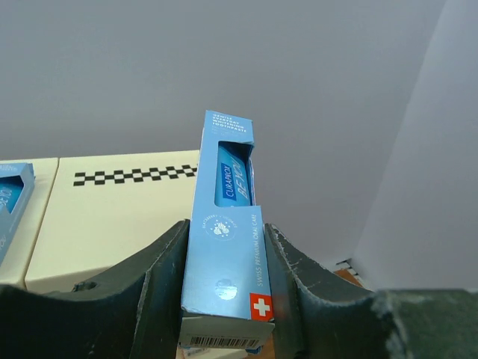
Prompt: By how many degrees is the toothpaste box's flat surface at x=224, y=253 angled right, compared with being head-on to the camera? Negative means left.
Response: 11

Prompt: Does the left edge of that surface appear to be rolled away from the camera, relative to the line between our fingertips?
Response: no

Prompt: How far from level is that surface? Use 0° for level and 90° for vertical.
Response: 13°

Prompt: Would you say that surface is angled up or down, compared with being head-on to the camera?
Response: up

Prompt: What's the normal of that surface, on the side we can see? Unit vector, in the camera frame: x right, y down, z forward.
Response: [0.19, -0.76, -0.62]

